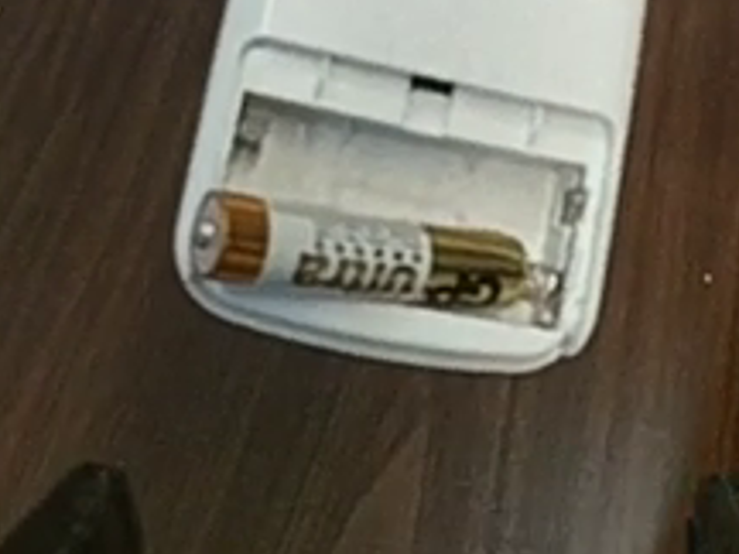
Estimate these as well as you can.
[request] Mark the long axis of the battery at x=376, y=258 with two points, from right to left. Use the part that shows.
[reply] x=559, y=278 and x=194, y=233
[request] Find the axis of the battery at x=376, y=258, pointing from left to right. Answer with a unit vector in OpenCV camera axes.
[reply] [0.92, 0.11, 0.37]
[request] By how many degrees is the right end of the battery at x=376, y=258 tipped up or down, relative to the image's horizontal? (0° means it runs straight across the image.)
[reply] Down by 7°.
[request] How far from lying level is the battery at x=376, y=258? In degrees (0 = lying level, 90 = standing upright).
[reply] 44°.
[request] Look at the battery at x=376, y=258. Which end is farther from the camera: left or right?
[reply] Right.
